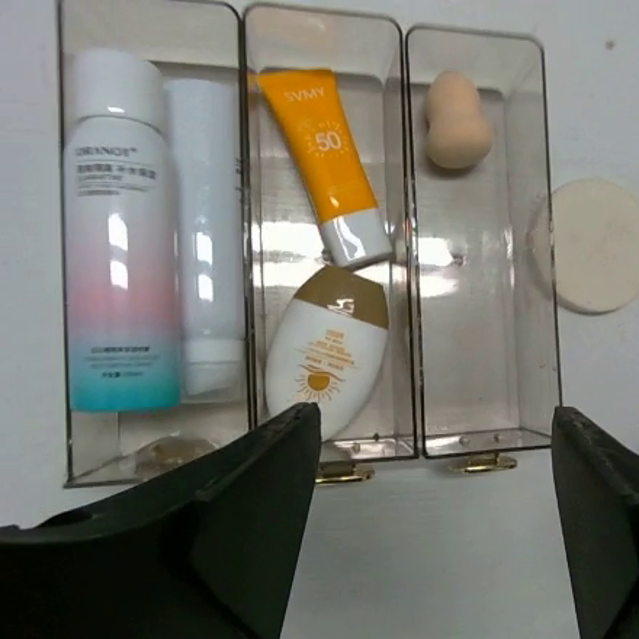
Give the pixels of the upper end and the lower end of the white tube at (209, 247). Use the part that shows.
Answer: (203, 80) and (214, 400)
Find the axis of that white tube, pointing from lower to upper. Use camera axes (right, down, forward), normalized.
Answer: x=-0.03, y=-1.00, z=0.04
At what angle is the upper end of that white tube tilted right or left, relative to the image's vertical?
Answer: left by 2°
